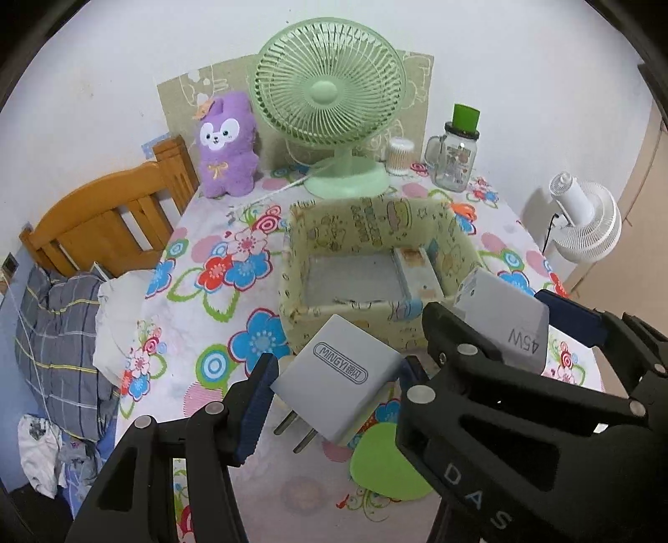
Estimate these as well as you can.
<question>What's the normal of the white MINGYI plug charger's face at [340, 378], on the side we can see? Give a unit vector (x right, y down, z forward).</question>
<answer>x=-0.22, y=-0.60, z=-0.77</answer>
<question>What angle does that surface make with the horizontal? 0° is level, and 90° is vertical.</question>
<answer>11 degrees</answer>
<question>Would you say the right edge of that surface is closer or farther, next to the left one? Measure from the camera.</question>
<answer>Closer</answer>
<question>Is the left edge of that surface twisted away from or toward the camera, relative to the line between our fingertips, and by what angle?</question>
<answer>13 degrees away</answer>
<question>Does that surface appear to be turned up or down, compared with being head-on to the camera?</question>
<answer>Up</answer>
